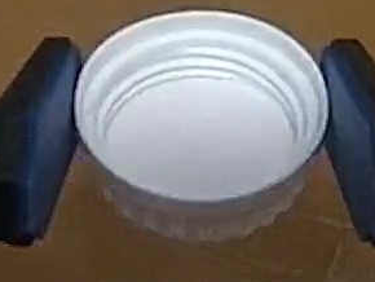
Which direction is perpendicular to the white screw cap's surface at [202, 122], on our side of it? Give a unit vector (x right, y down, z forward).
(-0.02, -0.52, -0.85)

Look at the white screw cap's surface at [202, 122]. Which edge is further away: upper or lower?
the upper edge

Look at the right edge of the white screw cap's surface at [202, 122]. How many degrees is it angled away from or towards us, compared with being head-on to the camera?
towards us by 1°

